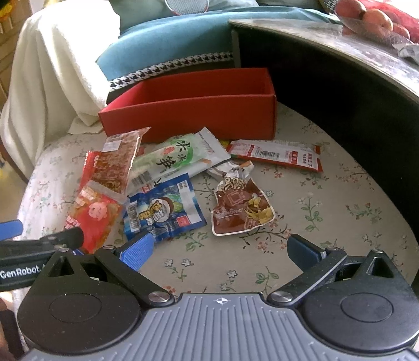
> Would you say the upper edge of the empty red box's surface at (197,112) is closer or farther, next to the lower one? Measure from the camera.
Closer
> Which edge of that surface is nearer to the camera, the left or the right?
The right edge
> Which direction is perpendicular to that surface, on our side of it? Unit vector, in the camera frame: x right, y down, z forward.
[-0.19, 0.68, -0.71]
